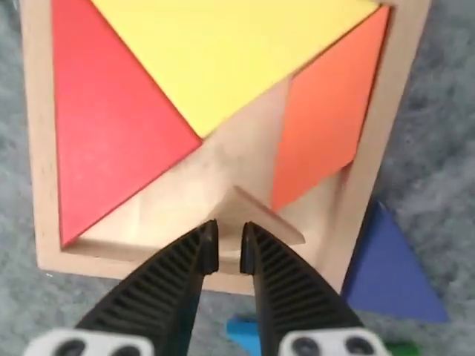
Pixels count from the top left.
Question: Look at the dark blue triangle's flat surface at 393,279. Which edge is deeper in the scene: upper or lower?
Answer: The lower edge

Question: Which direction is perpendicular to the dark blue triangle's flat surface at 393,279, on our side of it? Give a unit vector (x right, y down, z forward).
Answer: x=-0.03, y=0.37, z=-0.93

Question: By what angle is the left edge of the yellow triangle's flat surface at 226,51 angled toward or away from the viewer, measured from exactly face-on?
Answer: 0 deg

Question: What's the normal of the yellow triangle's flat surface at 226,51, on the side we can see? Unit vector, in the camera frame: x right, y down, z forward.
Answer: x=0.02, y=0.39, z=-0.92

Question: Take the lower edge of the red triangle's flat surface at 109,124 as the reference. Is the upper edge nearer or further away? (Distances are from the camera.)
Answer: Nearer

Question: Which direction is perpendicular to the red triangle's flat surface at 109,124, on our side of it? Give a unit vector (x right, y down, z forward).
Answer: x=-0.03, y=0.36, z=-0.93

